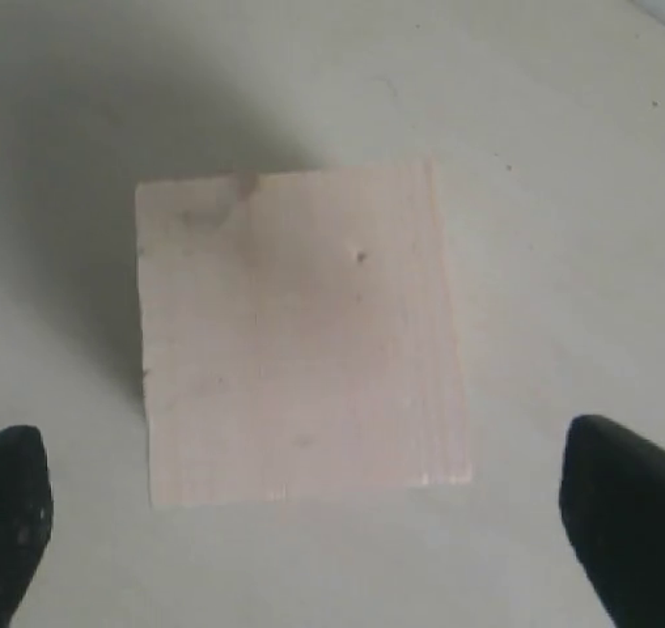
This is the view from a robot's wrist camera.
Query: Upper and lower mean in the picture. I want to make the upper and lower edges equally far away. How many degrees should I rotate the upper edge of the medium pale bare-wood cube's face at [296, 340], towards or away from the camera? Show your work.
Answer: Normal (right, down, forward): (0.07, -0.12, -0.99)
Result: Turn it towards the camera by 5 degrees.
